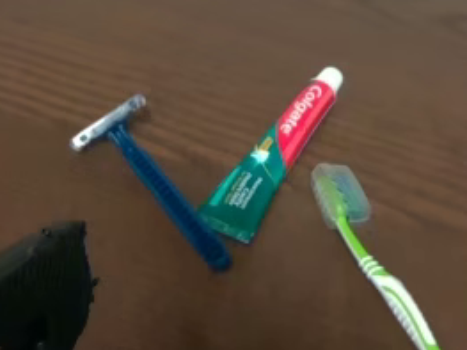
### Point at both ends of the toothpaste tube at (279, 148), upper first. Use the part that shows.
(338, 70) and (216, 231)

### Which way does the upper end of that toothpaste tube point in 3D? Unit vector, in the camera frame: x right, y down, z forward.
(0.53, -0.66, 0.53)

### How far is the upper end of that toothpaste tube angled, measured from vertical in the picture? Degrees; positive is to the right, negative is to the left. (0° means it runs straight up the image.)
37

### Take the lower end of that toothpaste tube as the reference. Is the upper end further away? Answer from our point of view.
yes

